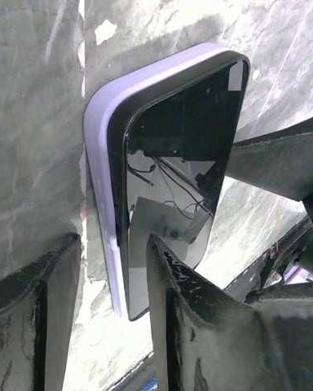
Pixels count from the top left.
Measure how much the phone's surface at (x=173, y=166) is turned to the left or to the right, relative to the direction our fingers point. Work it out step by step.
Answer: Normal (right, down, forward): x=0.71, y=0.52, z=-0.48
Fingers: x=-0.04, y=-0.77, z=0.63
Result: Right by 42 degrees.
